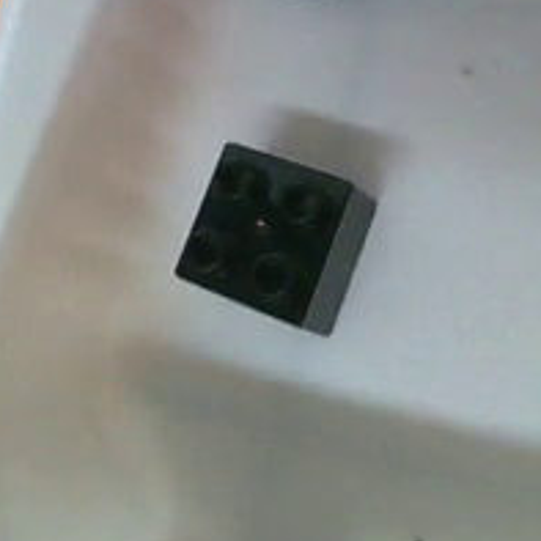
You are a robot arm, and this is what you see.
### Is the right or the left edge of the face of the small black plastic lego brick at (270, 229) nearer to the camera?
the right edge

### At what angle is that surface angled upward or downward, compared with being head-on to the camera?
10° upward

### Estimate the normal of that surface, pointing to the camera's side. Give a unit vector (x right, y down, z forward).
x=-0.27, y=-0.14, z=-0.95

